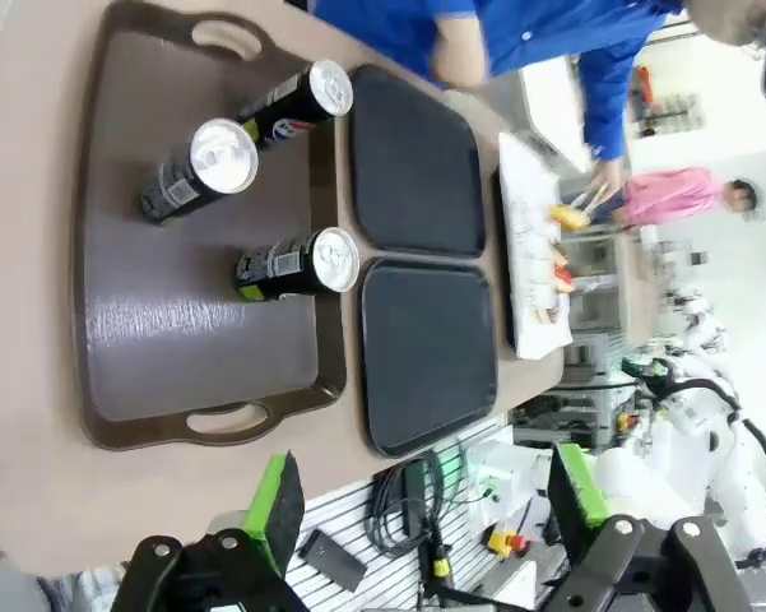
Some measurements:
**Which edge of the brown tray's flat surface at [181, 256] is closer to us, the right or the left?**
the left edge

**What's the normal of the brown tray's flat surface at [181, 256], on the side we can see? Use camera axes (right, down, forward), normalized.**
x=0.76, y=-0.05, z=-0.65

